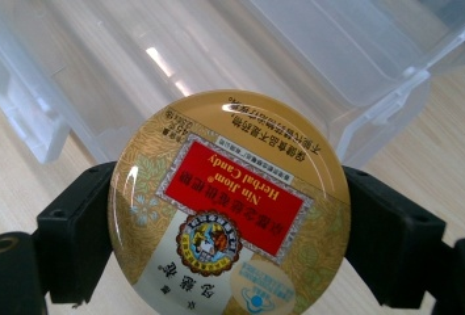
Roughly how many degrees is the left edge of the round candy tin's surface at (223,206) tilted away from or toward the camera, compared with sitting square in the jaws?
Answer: Away from the camera by 2 degrees.
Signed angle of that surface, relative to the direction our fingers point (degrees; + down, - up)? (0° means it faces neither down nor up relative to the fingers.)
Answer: -22
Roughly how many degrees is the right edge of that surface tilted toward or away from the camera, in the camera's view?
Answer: Away from the camera by 5 degrees.
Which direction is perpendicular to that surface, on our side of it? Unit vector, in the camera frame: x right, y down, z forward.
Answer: x=0.11, y=-0.08, z=-0.99
